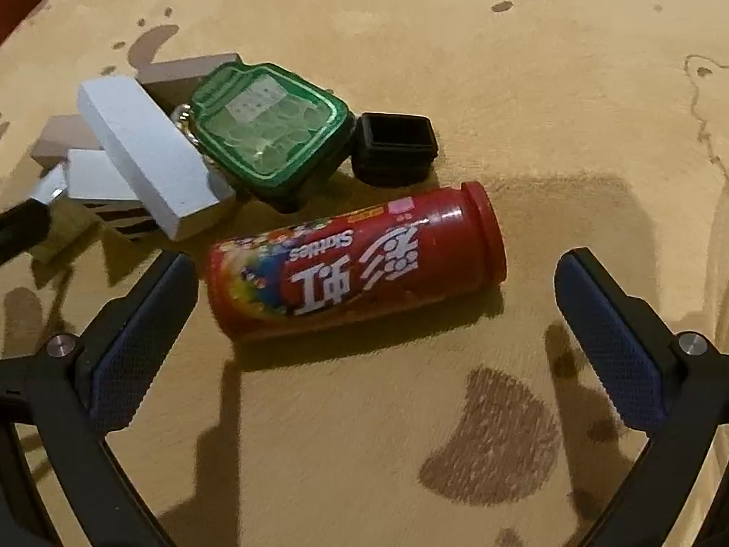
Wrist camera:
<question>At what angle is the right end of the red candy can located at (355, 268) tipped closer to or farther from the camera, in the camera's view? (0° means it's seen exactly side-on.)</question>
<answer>6° closer</answer>
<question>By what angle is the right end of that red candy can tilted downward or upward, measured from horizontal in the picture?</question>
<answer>15° up</answer>
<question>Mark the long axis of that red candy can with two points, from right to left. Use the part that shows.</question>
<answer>(498, 226) and (209, 301)</answer>
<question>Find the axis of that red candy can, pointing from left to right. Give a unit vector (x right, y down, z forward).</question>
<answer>x=0.96, y=-0.26, z=-0.08</answer>
